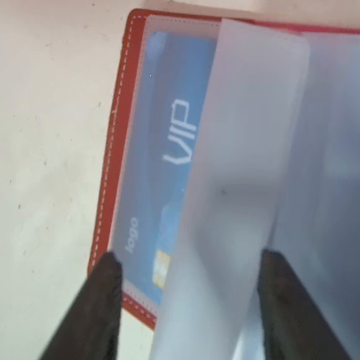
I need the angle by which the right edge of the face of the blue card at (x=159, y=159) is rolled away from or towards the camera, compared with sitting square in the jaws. towards by 44 degrees
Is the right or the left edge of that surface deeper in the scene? left
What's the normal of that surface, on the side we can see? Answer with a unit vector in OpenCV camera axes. [-0.70, 0.10, -0.71]
